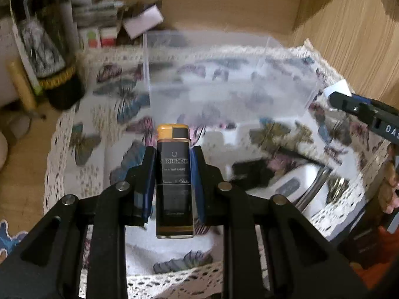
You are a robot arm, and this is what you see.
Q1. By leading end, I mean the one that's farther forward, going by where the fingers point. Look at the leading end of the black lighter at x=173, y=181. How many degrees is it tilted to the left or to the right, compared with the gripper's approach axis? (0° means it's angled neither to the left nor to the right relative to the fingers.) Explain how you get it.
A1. Ends: upper x=172, y=124; lower x=175, y=238
Axis, lower to upper (right, down, forward): (-0.09, -0.91, 0.40)
Fingers: (-0.14, -0.48, 0.86)
Result: Left by 1°

